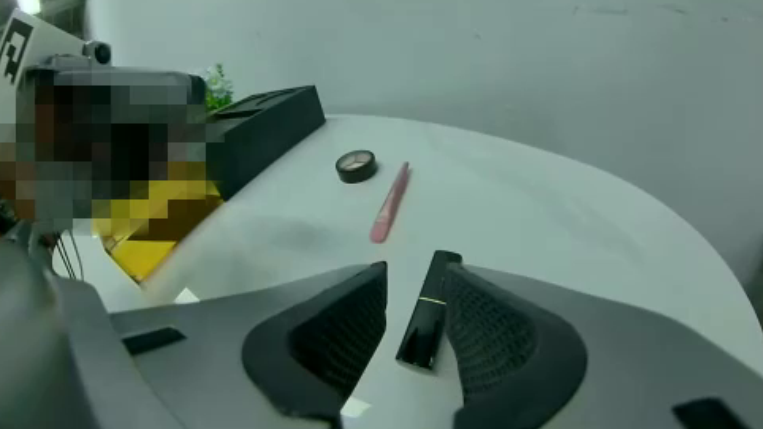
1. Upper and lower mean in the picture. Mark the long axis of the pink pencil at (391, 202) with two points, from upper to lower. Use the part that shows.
(409, 162) and (374, 243)
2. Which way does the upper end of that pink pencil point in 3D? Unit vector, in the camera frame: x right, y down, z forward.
[0.33, -0.74, 0.59]
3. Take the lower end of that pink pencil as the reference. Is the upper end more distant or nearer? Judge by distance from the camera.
More distant
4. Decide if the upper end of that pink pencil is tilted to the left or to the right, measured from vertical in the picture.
Right
